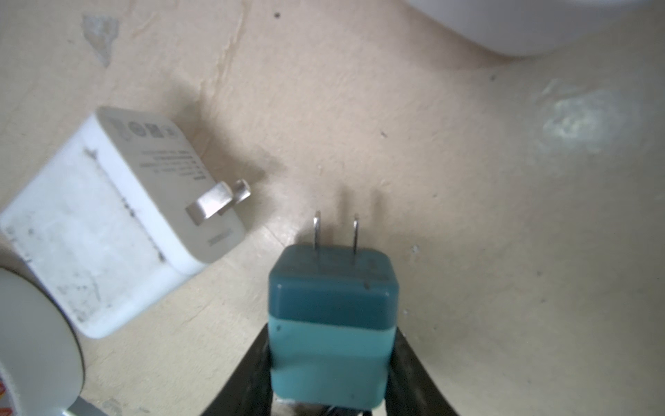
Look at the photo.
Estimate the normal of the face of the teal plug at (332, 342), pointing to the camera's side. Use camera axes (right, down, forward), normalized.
(-0.05, 0.23, -0.97)
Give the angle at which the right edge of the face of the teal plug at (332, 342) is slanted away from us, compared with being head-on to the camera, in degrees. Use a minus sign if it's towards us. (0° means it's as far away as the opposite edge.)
-4
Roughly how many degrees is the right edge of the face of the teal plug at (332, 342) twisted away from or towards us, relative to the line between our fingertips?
5 degrees towards us
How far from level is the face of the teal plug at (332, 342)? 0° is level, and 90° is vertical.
4 degrees
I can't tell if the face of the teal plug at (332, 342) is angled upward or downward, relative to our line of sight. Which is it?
downward
